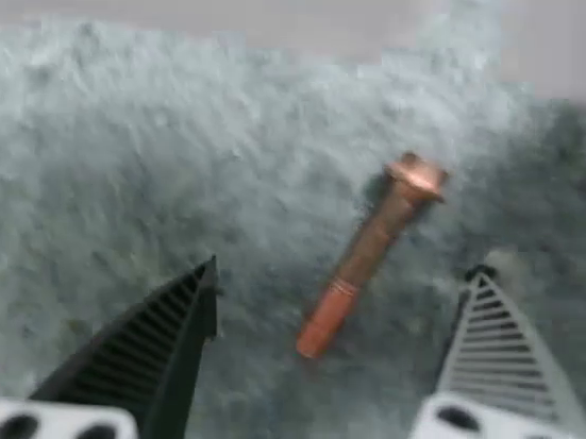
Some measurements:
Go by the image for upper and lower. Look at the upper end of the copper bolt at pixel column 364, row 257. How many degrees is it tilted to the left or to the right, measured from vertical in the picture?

33° to the right.

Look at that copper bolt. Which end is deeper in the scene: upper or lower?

The lower end.

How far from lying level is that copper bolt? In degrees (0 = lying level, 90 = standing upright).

2°.

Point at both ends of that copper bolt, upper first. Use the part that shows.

column 428, row 160 and column 300, row 354

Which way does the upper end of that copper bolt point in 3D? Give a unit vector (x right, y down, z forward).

x=0.50, y=-0.83, z=-0.24

